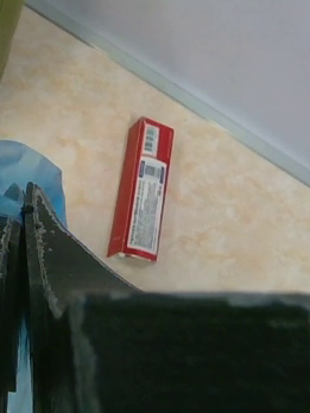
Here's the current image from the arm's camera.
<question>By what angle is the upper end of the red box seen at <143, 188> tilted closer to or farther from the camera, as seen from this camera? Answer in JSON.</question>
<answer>{"direction": "farther", "degrees": 25}</answer>
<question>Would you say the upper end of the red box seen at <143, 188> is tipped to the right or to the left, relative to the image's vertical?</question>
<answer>Right</answer>
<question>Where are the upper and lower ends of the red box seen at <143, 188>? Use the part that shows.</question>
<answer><152, 118> and <132, 260></answer>
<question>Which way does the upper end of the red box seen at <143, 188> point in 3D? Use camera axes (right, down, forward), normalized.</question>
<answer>[0.13, -0.92, 0.38]</answer>
